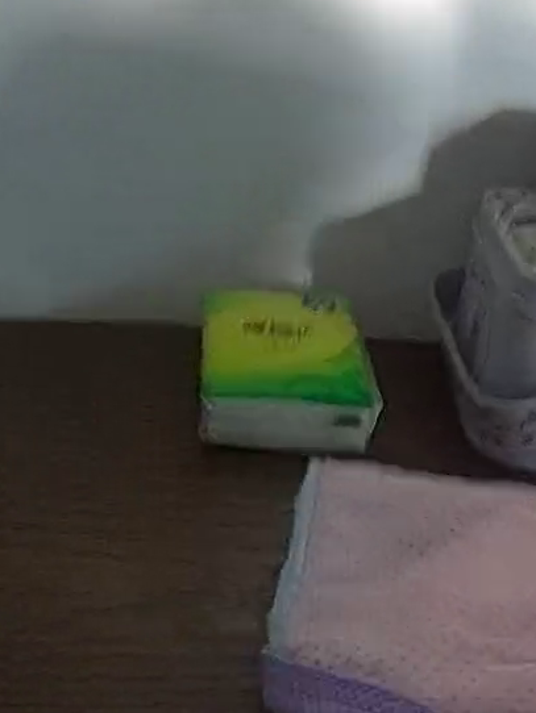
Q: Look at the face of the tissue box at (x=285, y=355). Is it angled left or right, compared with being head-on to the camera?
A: Right
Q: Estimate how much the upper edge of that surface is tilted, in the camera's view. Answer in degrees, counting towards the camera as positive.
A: -56
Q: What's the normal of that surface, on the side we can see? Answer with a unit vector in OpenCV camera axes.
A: [0.11, -0.82, -0.56]
